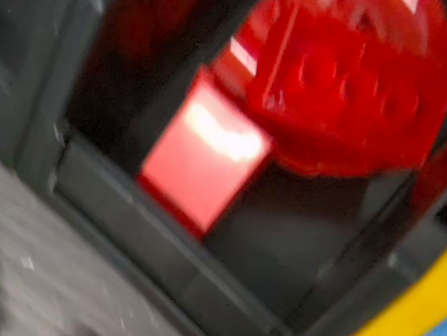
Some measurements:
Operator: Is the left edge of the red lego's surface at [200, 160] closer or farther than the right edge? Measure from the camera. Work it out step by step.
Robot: Normal (right, down, forward): [-0.24, 0.03, -0.97]
Result: farther
